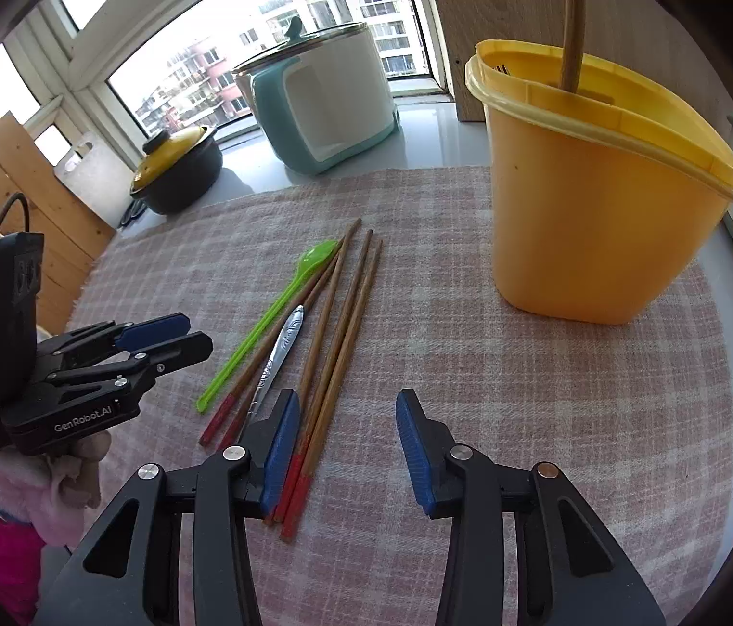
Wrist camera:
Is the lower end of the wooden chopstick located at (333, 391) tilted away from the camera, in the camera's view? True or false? False
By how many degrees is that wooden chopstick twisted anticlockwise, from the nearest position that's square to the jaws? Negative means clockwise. -21
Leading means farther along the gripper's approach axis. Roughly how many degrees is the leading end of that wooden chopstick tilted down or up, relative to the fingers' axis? Up by 52°
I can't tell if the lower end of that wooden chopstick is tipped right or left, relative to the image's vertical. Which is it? Left
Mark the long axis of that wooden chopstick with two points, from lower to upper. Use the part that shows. (285, 541) and (381, 239)
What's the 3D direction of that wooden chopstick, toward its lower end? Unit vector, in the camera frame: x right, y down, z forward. [-0.26, 0.87, -0.42]
